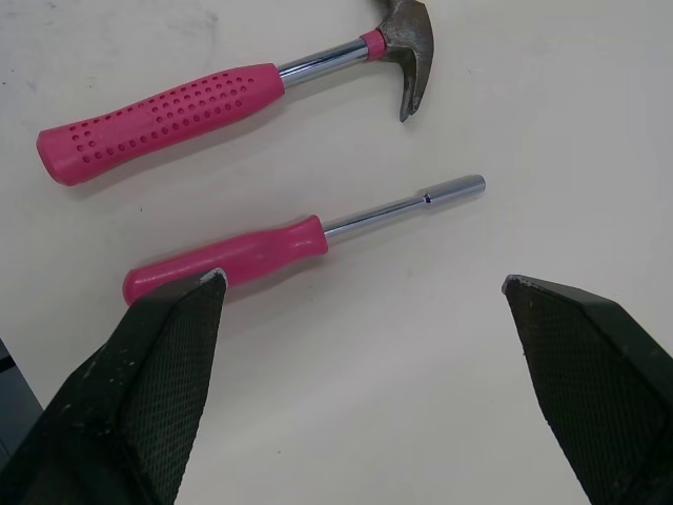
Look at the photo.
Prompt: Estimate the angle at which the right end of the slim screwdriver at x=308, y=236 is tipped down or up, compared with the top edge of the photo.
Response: 16 degrees up

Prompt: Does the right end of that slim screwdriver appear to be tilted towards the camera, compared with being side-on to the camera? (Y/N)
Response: N

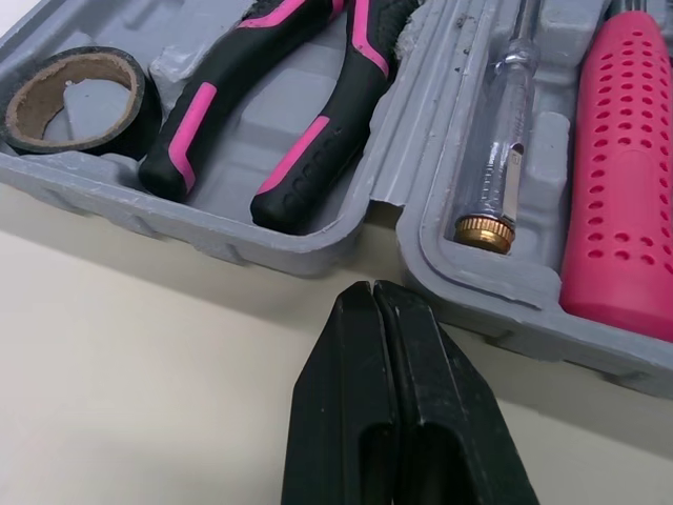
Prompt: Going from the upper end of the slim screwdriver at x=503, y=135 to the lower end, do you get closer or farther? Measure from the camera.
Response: closer

